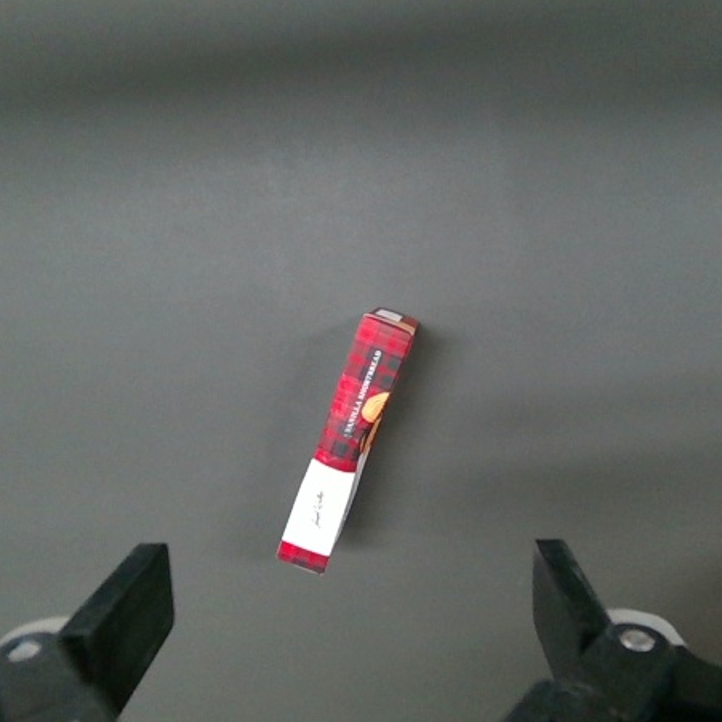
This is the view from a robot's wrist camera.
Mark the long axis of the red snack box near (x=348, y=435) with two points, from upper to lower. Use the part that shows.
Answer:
(x=394, y=312) and (x=299, y=565)
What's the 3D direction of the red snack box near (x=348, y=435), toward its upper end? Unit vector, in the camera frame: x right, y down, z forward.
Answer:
(0.34, -0.92, -0.20)
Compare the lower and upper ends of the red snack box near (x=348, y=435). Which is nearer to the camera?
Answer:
The upper end
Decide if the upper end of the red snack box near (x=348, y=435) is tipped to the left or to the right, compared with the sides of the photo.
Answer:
To the right
